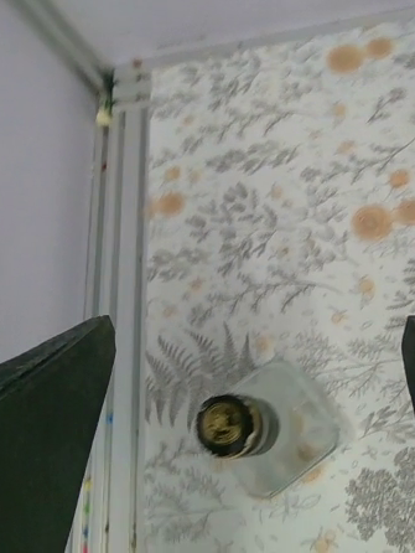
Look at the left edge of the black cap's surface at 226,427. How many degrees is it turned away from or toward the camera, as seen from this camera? Away from the camera by 19 degrees.
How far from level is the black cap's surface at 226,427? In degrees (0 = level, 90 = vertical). 3 degrees.
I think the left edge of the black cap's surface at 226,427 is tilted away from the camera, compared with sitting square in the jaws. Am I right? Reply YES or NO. YES
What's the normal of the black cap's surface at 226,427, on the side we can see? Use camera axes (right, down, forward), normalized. (-0.36, -0.23, -0.90)
